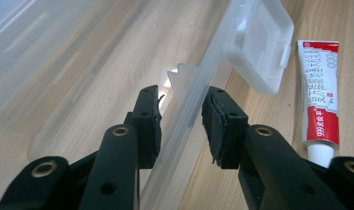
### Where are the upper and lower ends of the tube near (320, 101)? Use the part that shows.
(317, 37) and (323, 166)

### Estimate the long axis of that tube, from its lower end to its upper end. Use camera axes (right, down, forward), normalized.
x=0.32, y=-0.81, z=0.48

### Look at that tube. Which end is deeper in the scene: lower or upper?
the upper end

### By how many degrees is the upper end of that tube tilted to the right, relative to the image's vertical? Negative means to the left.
-2

